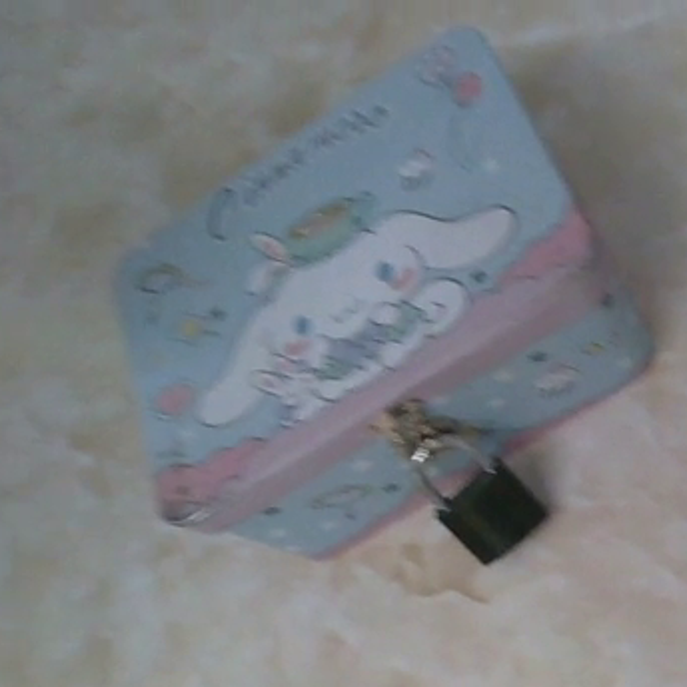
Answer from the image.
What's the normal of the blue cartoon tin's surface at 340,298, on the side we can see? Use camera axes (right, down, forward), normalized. [-0.58, -0.41, -0.70]
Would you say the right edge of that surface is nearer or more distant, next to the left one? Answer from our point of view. Nearer
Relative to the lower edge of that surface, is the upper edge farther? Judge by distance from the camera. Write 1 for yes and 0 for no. 1
